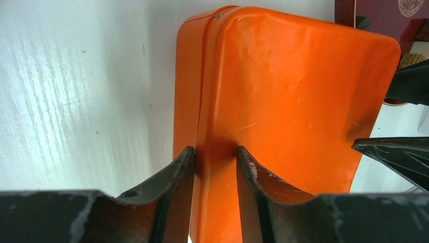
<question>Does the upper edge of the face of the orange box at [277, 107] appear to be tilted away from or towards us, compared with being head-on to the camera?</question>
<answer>towards</answer>
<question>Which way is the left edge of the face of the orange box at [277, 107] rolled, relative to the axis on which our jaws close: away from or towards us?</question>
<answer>towards</answer>
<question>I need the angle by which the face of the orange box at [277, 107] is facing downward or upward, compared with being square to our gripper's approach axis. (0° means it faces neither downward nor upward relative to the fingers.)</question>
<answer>30 degrees up</answer>
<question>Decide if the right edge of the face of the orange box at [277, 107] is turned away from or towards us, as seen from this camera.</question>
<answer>away</answer>
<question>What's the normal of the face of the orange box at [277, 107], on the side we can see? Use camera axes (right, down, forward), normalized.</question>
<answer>[0.46, 0.30, -0.84]</answer>
